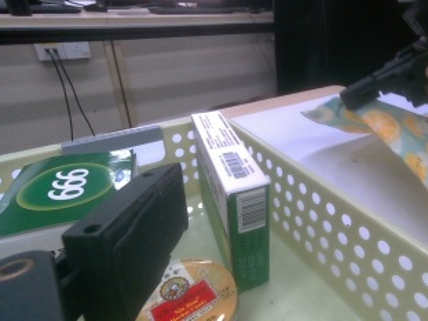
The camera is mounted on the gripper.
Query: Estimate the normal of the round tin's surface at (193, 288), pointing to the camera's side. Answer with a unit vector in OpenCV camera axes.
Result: (-0.09, -0.84, -0.53)
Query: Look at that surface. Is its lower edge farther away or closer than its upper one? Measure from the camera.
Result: Closer
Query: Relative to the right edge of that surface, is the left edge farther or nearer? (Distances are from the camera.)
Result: Farther
